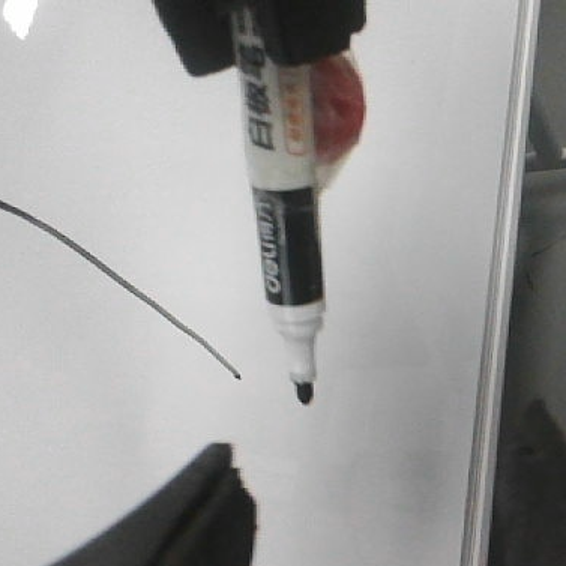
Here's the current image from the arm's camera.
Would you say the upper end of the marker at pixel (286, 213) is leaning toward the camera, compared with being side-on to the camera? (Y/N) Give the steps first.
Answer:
Ends: upper (262, 5); lower (308, 402)
Axis, lower to upper (right, down, forward): x=-0.11, y=-0.92, z=-0.37
Result: Y
